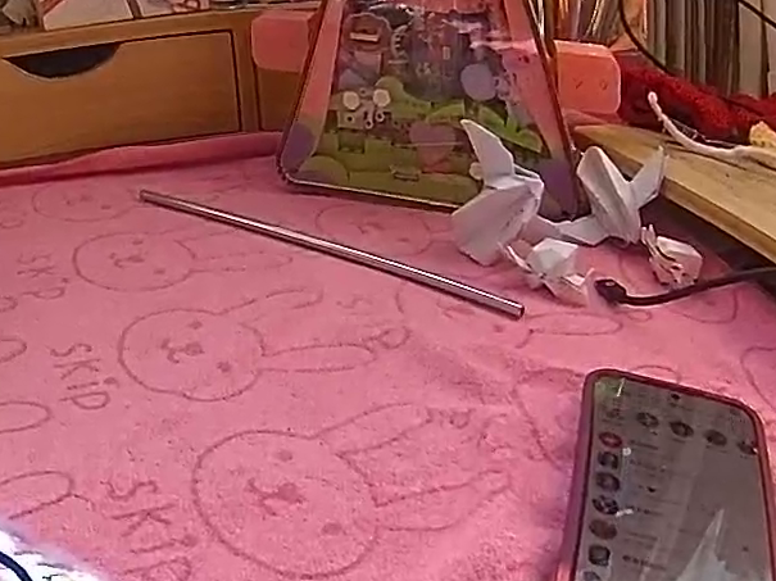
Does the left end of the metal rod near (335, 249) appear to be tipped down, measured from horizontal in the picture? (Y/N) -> N
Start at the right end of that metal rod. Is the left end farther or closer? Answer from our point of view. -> farther
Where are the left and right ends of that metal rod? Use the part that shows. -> (138, 195) and (526, 314)
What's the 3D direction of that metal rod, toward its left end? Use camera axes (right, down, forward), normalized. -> [-0.86, -0.26, 0.45]
